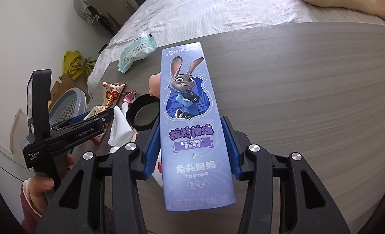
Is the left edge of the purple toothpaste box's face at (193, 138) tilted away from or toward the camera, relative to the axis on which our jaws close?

Away from the camera

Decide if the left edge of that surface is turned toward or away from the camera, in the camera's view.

Away from the camera

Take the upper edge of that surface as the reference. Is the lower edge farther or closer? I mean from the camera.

Closer

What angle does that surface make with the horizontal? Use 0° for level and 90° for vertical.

12°

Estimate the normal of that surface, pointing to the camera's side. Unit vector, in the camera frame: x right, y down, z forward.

x=-0.16, y=-0.43, z=-0.89

